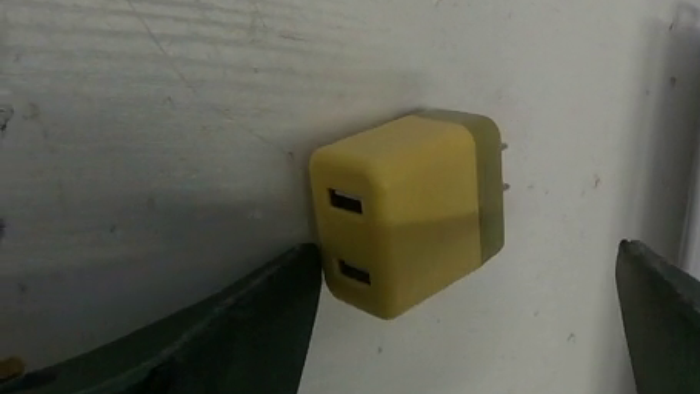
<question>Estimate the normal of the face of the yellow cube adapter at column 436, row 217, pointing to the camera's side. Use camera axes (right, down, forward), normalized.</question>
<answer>x=0.64, y=0.18, z=-0.75</answer>
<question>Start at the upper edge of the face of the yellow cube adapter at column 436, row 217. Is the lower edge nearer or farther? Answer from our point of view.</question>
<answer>farther</answer>
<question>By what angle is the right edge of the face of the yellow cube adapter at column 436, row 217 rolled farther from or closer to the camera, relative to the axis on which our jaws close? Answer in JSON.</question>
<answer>{"direction": "farther", "degrees": 53}</answer>
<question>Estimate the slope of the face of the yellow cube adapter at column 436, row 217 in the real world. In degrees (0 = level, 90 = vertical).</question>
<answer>6°</answer>
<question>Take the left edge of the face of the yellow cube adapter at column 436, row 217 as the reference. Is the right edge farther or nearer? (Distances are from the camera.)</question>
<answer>farther</answer>
